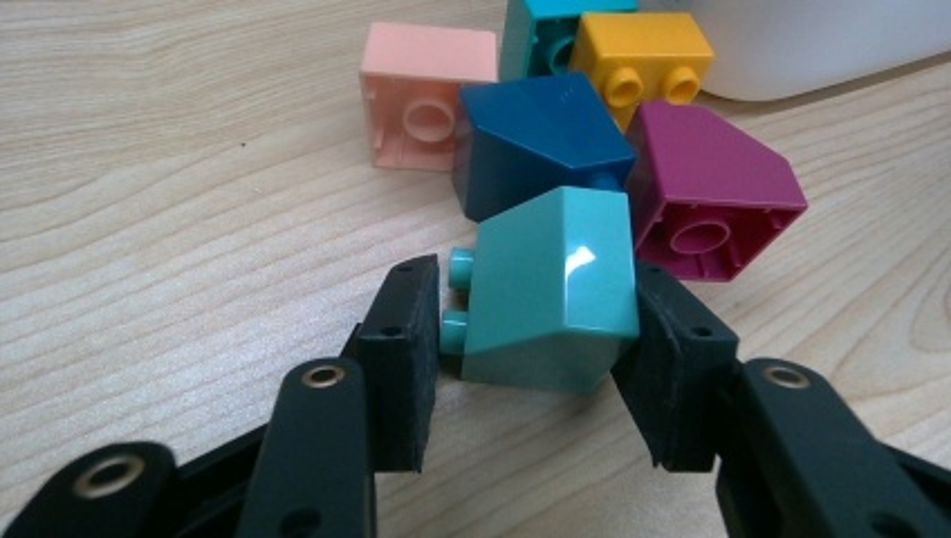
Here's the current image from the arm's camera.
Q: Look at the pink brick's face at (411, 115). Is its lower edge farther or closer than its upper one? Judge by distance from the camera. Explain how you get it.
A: Normal (right, down, forward): [-0.04, 0.87, -0.50]
Result: Farther
